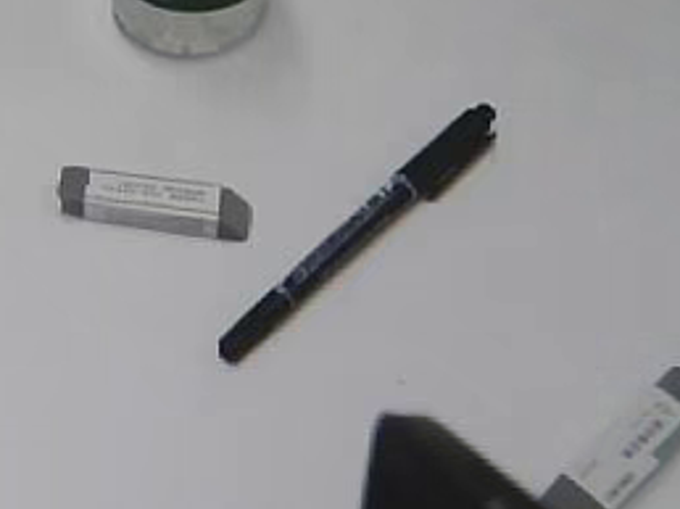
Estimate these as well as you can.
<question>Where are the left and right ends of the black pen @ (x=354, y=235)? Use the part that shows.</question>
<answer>(x=219, y=354) and (x=496, y=111)</answer>
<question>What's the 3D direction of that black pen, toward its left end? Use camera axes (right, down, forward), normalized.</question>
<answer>[-0.63, 0.58, -0.53]</answer>
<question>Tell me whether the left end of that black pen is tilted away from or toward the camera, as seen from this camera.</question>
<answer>toward</answer>
